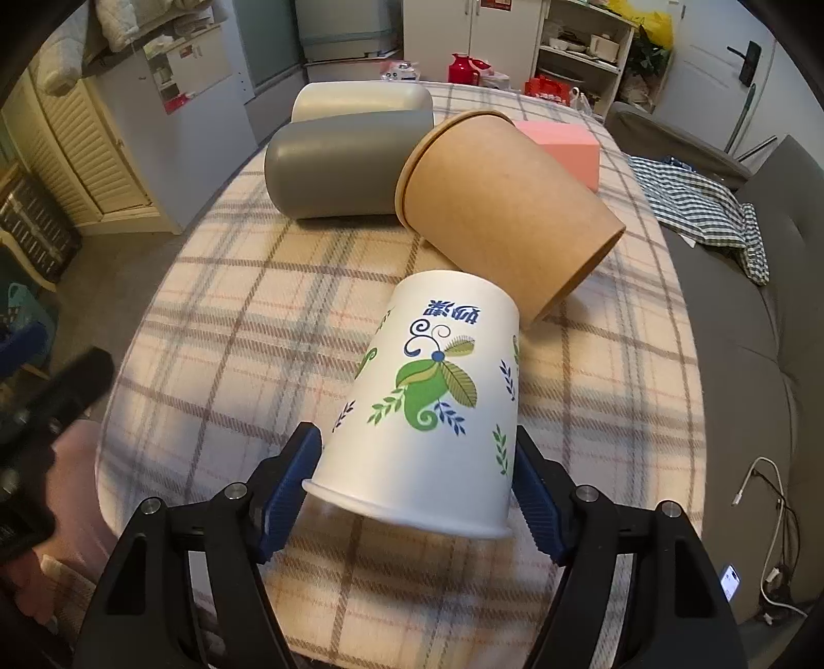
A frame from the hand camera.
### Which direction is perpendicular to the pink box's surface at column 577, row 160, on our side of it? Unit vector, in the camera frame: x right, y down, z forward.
[-0.13, 0.50, -0.86]

